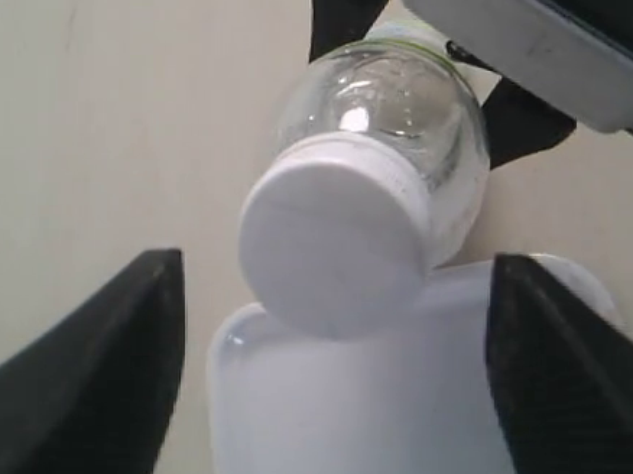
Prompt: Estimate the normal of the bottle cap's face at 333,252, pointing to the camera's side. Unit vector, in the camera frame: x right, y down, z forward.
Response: x=-0.19, y=0.41, z=-0.89

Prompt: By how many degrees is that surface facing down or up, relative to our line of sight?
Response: down by 26°

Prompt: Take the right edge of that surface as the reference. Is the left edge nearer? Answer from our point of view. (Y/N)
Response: N

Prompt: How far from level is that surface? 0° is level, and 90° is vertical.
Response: 32°

